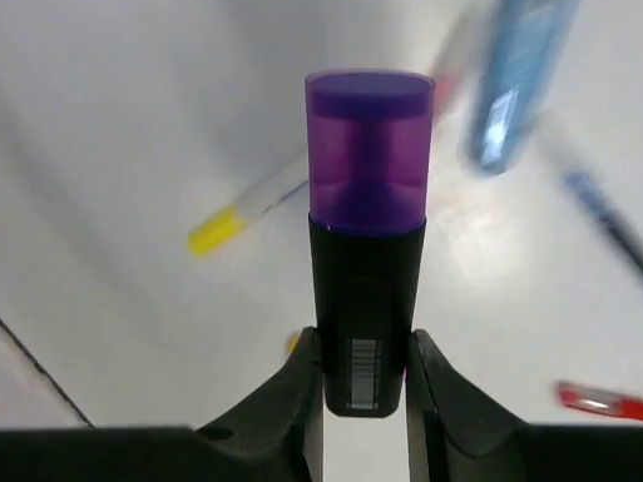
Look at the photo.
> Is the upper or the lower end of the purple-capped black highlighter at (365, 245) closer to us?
Upper.
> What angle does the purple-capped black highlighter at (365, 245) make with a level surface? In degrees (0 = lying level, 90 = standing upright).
12 deg.
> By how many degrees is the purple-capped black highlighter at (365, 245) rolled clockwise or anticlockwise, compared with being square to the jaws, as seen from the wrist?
Clockwise by 3 deg.
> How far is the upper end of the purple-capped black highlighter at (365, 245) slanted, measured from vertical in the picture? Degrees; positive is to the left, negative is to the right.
-3
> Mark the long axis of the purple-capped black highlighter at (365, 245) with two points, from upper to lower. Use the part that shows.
(373, 71) and (358, 415)
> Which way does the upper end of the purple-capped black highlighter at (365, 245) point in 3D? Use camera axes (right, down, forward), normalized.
(-0.01, -0.85, -0.53)
